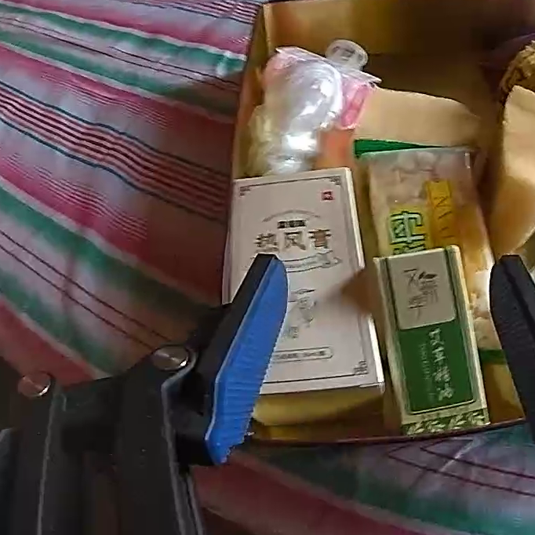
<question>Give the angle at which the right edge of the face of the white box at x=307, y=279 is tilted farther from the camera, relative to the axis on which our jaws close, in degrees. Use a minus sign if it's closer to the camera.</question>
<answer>0</answer>
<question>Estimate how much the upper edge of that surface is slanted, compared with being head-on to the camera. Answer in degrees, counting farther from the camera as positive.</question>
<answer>28</answer>
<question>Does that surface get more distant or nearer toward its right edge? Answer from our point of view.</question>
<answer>nearer</answer>
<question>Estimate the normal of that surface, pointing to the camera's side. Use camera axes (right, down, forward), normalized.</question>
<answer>x=-0.19, y=-0.48, z=-0.85</answer>
